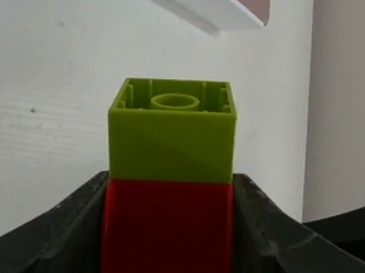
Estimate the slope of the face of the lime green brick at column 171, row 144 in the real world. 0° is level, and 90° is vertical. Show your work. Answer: Normal (right, down, forward): [-0.01, 0.35, -0.94]
Up: [0.90, 0.04, -0.44]
Result: 65°
